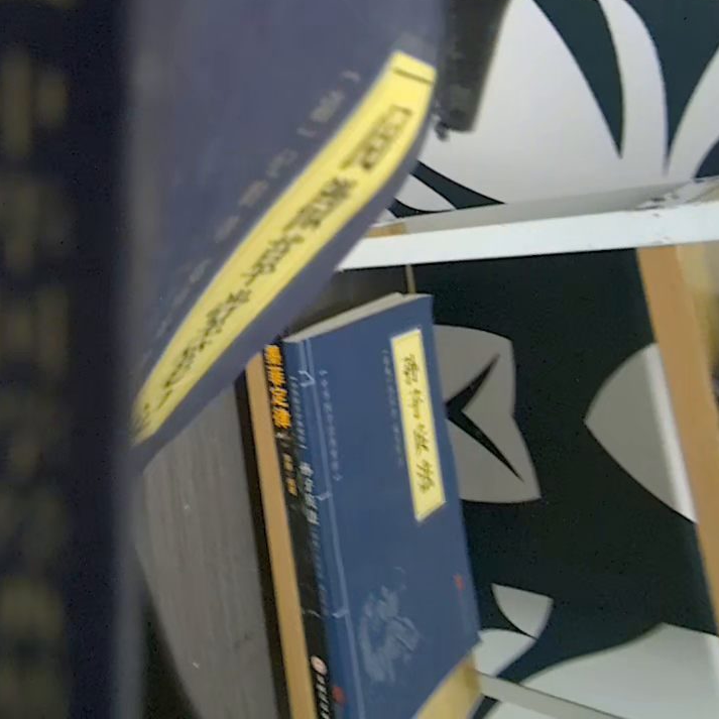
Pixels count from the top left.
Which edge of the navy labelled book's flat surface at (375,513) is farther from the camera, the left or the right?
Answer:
Right
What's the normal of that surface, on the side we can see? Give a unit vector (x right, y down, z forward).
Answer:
(0.86, 0.04, -0.51)
